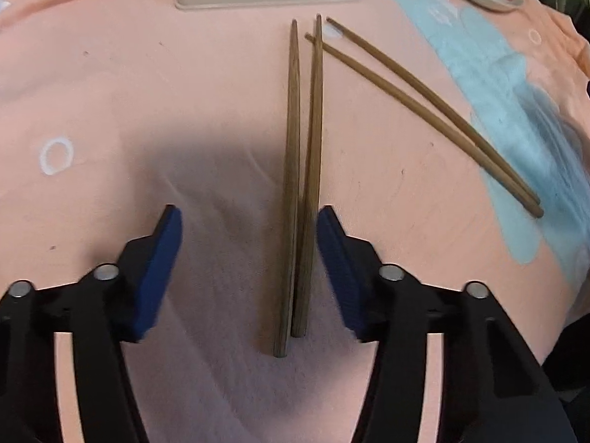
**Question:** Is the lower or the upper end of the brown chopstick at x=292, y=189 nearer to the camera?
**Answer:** the lower end

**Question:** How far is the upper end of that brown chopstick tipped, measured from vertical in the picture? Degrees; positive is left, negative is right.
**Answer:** -2

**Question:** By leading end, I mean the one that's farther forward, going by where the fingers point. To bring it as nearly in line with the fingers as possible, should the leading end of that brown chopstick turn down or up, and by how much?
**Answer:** turn it 37° down

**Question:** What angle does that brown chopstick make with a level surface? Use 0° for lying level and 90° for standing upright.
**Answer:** 0°

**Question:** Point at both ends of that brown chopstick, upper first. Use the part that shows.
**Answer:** x=293, y=19 and x=281, y=357

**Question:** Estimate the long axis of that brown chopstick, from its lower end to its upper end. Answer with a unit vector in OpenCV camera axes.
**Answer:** (0.03, -0.93, 0.37)

